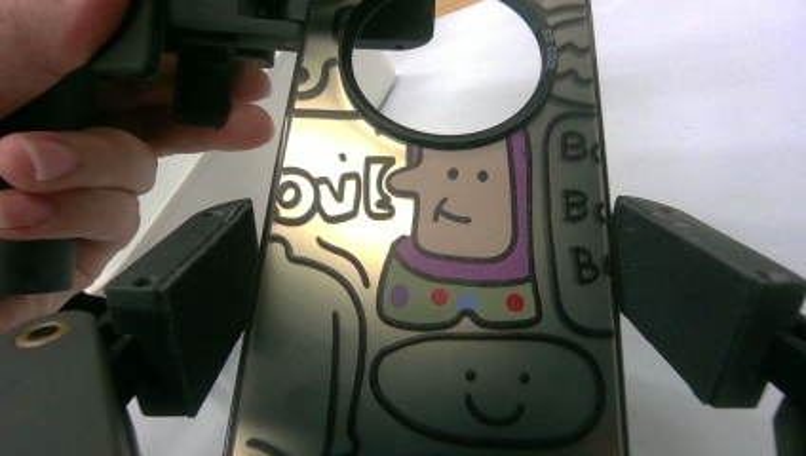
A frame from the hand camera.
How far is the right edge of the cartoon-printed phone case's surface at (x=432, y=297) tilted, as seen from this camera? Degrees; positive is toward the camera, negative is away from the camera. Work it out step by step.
Normal (right, down, forward): (-0.10, -0.27, -0.96)
Result: 2

